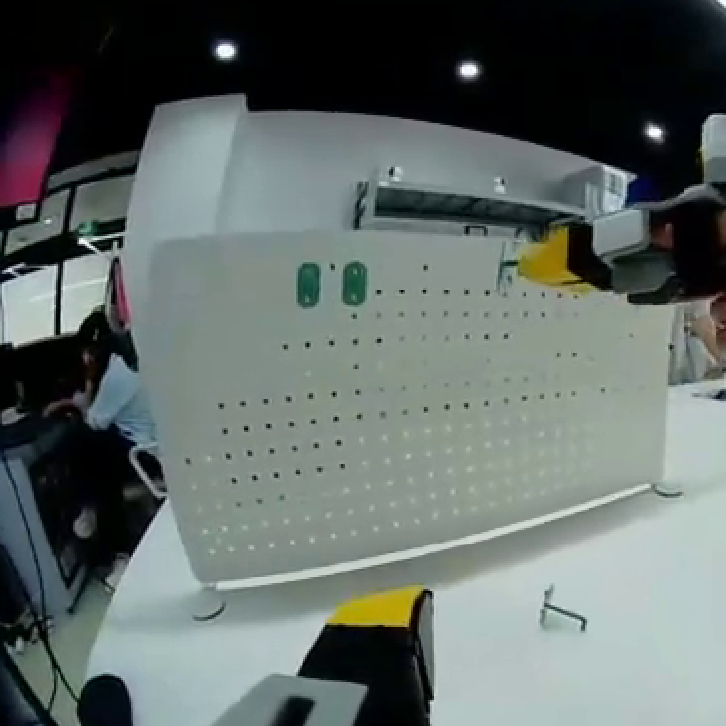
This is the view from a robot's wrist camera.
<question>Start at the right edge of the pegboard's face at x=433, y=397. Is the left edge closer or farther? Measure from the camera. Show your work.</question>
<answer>Normal (right, down, forward): (0.14, 0.08, -0.99)
Result: closer</answer>
